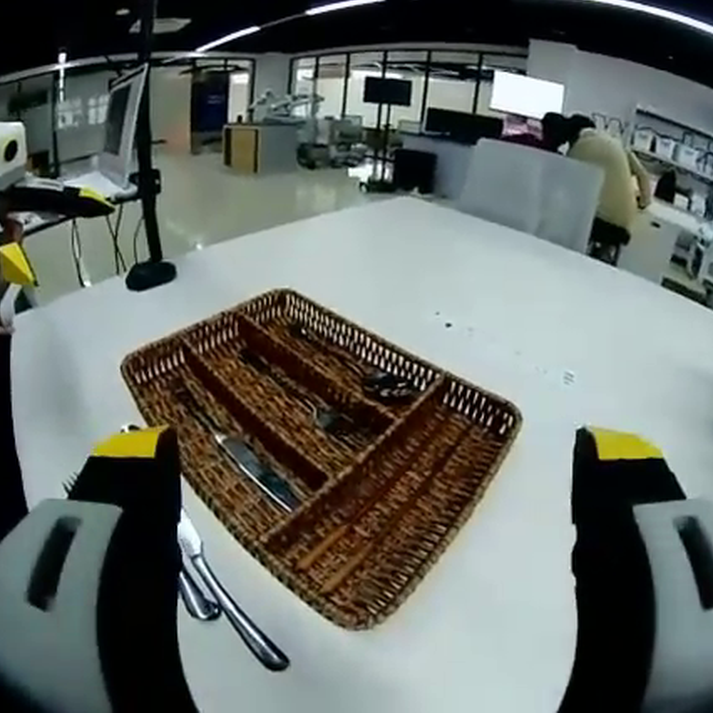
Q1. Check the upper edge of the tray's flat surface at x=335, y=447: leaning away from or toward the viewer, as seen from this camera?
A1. Away.

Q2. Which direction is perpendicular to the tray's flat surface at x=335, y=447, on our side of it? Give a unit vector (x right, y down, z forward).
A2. x=0.05, y=-0.76, z=-0.65

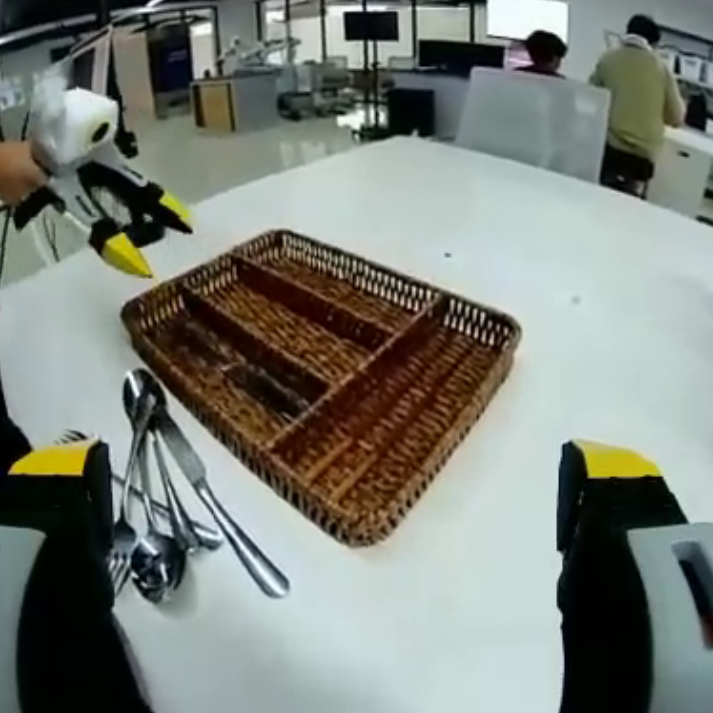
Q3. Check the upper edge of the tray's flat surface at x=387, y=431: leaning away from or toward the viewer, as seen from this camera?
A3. Away.

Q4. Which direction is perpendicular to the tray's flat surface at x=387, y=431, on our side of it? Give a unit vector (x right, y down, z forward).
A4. x=0.00, y=-0.72, z=-0.70

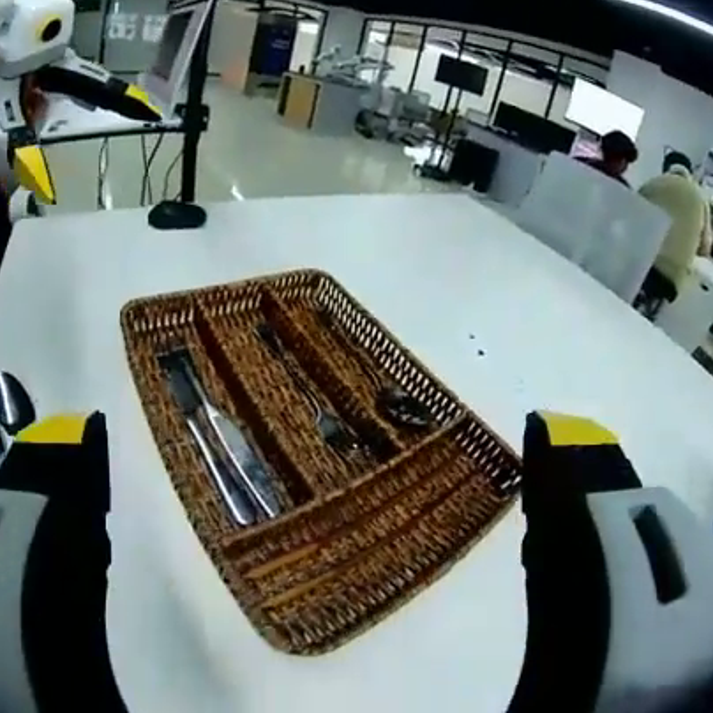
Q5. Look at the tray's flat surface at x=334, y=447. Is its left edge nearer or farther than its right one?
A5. Nearer.

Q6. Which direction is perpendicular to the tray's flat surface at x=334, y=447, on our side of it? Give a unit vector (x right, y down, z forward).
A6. x=0.25, y=-0.69, z=-0.68

